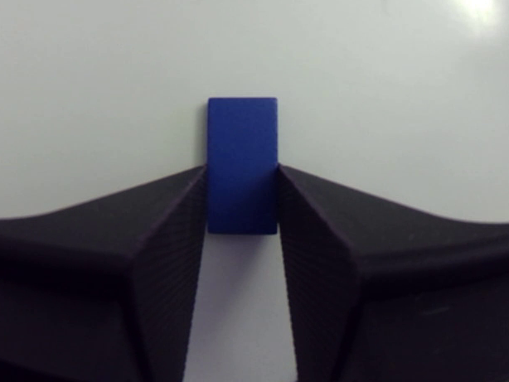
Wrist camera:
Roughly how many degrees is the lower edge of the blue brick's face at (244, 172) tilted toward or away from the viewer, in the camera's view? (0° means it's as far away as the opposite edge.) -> 9° away from the viewer
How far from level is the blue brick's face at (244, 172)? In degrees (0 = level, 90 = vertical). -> 1°
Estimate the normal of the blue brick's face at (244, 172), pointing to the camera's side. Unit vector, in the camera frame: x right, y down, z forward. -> [0.01, 0.20, -0.98]
